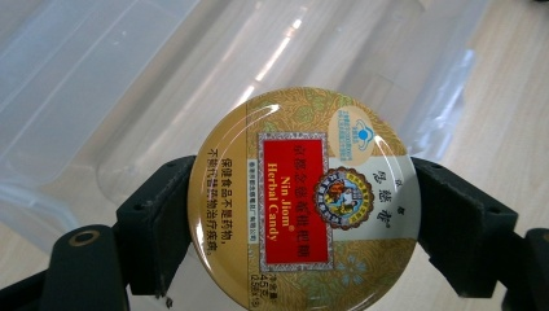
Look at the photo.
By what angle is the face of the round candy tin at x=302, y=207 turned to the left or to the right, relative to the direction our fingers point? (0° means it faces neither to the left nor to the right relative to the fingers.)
Right by 1°.
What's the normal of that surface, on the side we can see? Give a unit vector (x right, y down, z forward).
x=0.01, y=-0.14, z=-0.99
